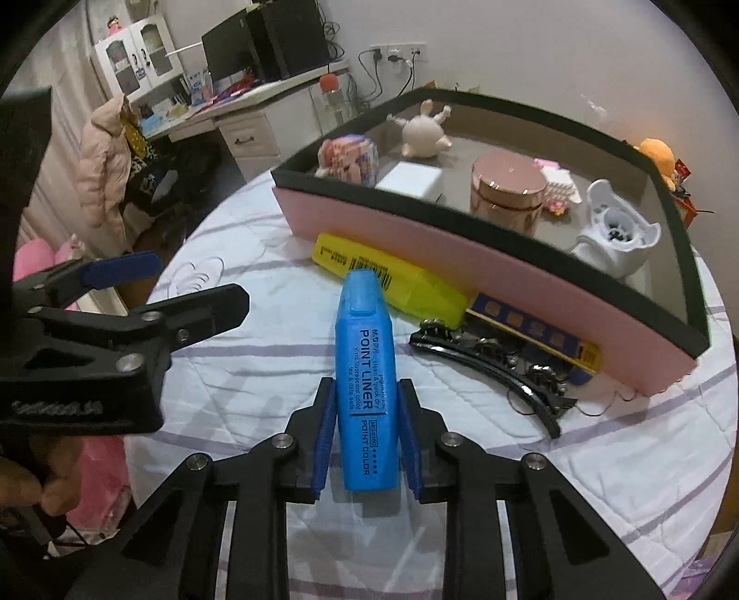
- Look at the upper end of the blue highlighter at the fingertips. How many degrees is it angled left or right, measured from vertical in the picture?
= 4 degrees left.
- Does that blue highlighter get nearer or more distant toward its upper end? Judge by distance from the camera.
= More distant.
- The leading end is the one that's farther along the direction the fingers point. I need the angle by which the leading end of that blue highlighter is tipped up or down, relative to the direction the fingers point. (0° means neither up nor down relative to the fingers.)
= 48 degrees up.
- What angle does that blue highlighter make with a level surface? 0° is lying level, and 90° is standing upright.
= 5 degrees.
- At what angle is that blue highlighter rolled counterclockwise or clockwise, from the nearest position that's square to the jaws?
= 5 degrees counterclockwise.
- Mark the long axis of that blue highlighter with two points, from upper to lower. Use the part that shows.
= (357, 269) and (371, 490)
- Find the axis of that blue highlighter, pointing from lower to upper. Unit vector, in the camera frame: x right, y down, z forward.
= [-0.07, -0.86, 0.51]
